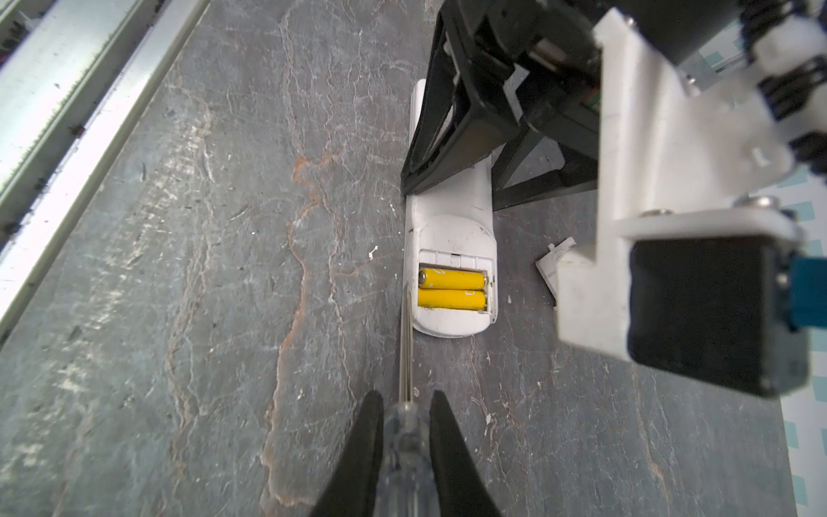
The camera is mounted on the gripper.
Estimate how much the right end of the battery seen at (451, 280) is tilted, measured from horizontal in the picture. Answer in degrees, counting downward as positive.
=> 3
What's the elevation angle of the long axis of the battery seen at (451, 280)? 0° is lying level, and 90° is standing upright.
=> 10 deg
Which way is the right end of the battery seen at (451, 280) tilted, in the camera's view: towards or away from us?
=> Away from us
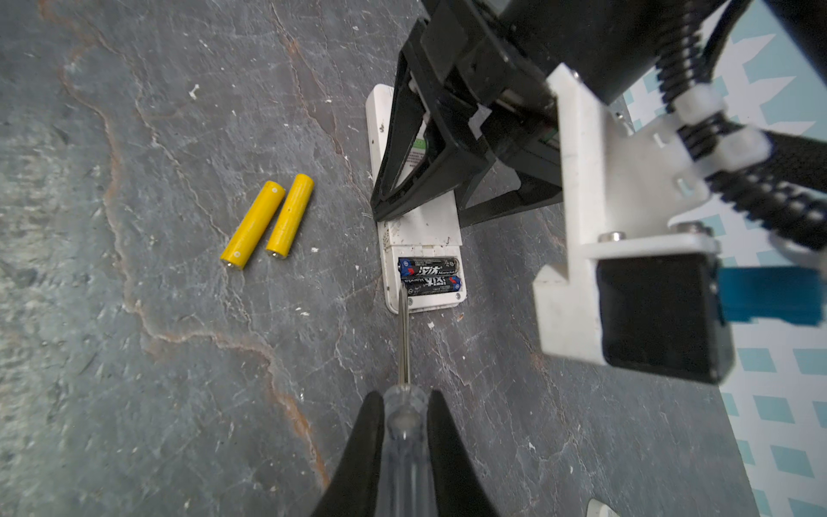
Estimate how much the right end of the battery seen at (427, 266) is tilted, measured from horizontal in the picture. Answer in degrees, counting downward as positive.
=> -1
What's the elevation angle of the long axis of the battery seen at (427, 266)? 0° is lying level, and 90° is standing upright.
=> 3 deg
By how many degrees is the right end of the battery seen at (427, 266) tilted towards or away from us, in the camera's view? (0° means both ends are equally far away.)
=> 39 deg away from us
